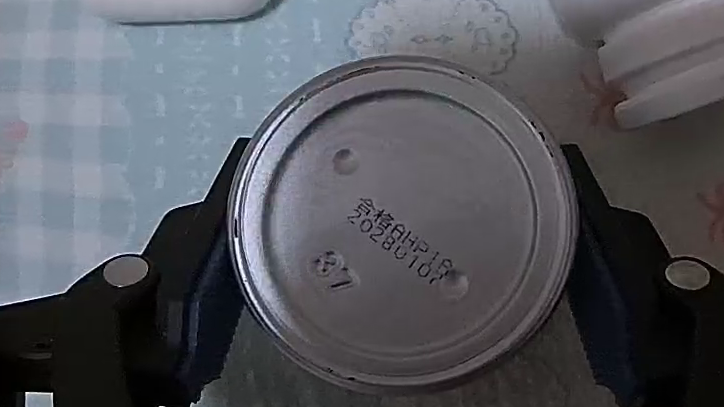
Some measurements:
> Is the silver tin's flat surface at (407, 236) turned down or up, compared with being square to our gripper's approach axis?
up
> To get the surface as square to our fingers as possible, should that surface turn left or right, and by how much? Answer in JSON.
{"turn": "left", "degrees": 1}
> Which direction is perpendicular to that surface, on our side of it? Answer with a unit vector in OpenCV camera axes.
[-0.05, -0.04, -1.00]
